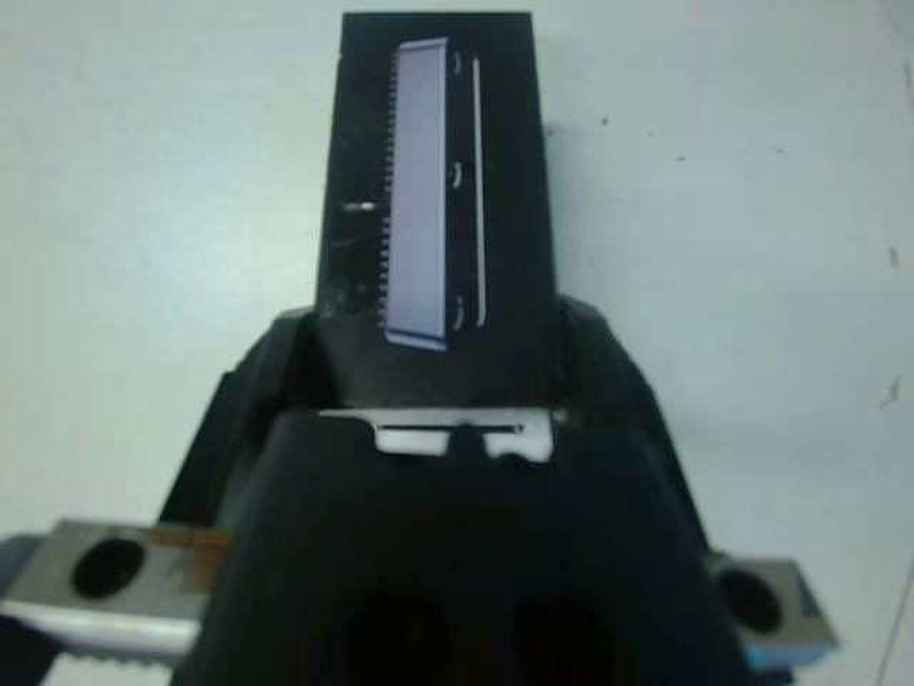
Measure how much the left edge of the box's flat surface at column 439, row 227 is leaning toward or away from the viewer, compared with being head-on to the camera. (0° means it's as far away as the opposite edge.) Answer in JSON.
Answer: {"direction": "away", "degrees": 3}
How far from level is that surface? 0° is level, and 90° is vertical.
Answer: 11°
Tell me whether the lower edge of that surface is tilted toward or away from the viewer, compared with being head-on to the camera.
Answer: Toward
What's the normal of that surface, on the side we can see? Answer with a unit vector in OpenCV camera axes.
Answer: x=-0.01, y=-0.23, z=-0.97
